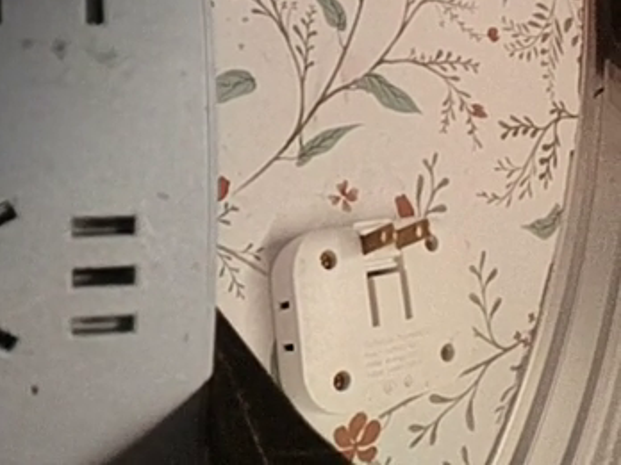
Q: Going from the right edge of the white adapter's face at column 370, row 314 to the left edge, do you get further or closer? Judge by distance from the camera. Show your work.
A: Normal (right, down, forward): (0.46, -0.20, -0.87)
Result: Closer
